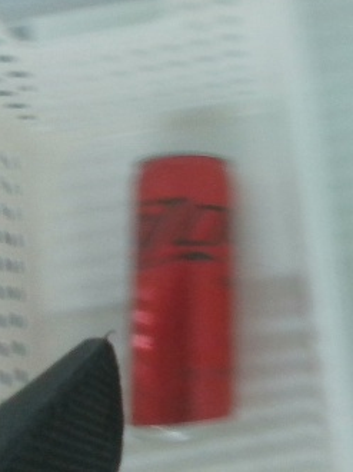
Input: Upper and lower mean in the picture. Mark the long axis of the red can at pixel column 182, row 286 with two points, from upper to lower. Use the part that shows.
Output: column 181, row 156 and column 182, row 423
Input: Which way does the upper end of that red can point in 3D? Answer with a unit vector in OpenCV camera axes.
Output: (0.00, -0.96, 0.27)
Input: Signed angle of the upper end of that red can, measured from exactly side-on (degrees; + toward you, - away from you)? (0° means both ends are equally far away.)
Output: -12
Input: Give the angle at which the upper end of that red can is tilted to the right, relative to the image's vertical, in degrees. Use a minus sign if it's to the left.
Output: 0
